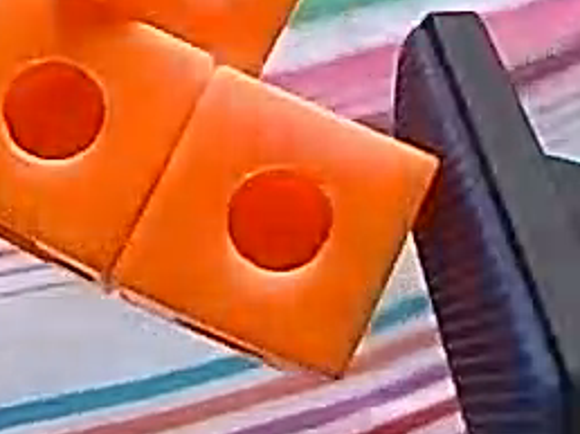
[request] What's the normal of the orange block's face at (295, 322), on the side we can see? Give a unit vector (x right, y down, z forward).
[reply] x=0.09, y=-0.11, z=-0.99
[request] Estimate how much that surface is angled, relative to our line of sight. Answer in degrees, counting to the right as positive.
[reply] 6
